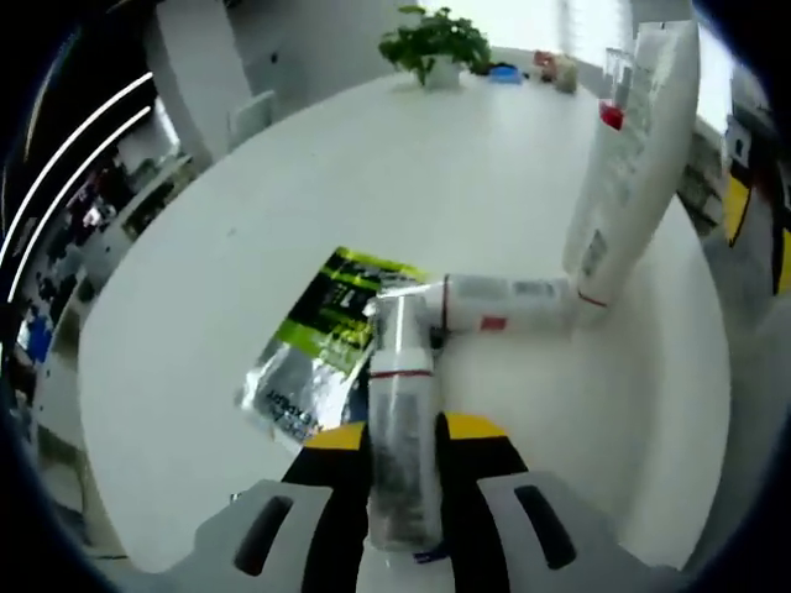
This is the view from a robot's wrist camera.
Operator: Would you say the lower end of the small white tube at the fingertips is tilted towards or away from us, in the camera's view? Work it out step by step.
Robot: Ends: lower x=408, y=553; upper x=398, y=294
Axis, upper to lower (right, down, forward): x=0.02, y=0.82, z=-0.57
Result: towards us
